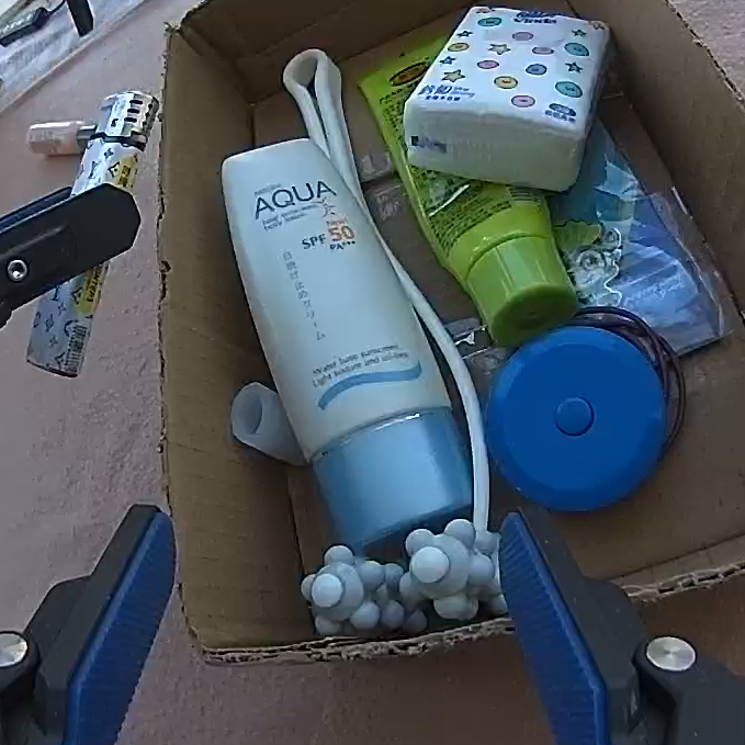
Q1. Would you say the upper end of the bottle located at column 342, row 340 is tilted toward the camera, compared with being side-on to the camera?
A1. no

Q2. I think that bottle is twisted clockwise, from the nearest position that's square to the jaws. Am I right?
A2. no

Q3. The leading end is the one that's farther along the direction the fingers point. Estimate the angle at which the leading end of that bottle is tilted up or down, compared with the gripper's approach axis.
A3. up by 49 deg

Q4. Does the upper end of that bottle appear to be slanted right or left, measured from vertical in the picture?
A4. left

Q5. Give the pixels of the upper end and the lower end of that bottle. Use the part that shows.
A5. column 265, row 143 and column 419, row 537

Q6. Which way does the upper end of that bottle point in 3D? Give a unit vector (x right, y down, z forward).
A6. x=-0.35, y=-0.86, z=0.37

